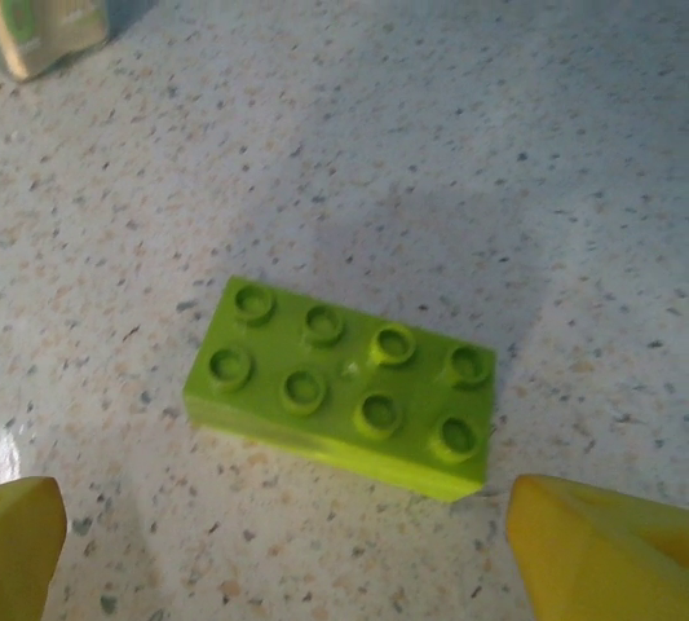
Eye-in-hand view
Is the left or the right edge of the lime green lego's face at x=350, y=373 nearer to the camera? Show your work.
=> Normal (right, down, forward): [0.19, -0.49, -0.85]
Result: the left edge
